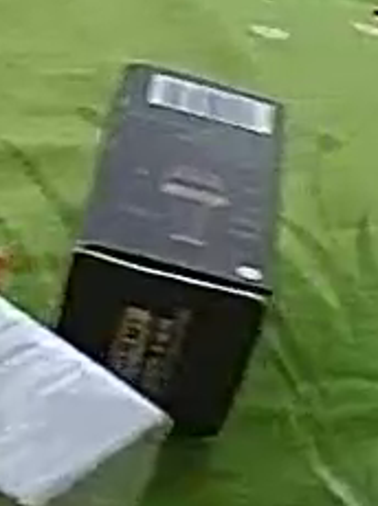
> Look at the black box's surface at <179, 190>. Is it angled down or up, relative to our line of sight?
up
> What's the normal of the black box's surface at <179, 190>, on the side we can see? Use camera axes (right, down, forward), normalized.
(0.25, -0.80, -0.55)
